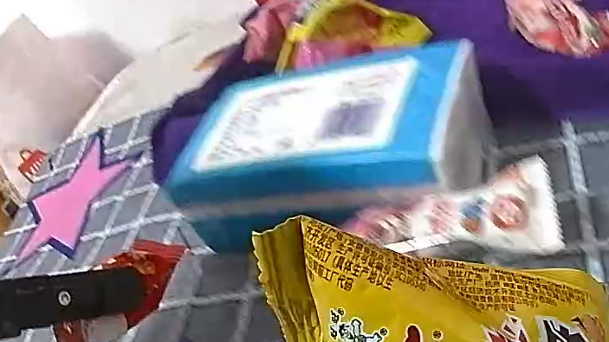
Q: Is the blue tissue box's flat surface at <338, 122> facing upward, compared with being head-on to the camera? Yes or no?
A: yes
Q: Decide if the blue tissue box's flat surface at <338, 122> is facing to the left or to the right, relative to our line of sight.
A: to the left
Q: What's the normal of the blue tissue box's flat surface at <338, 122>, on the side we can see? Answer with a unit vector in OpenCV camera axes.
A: (-0.45, -0.67, -0.58)
